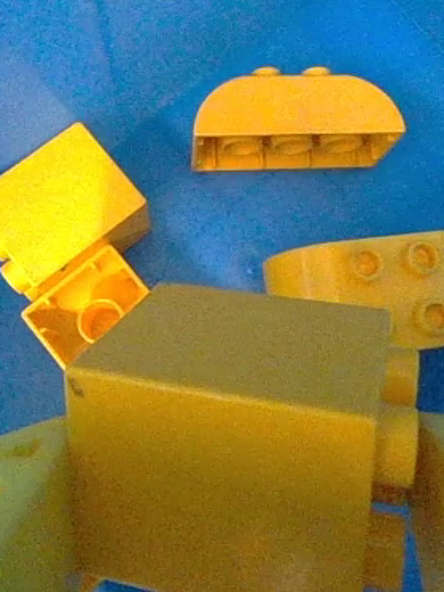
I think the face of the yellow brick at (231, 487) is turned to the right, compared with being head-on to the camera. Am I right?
nope
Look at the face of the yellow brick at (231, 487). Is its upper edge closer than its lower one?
yep
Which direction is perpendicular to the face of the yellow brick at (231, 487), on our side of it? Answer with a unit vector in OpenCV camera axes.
(-0.22, 0.32, -0.92)
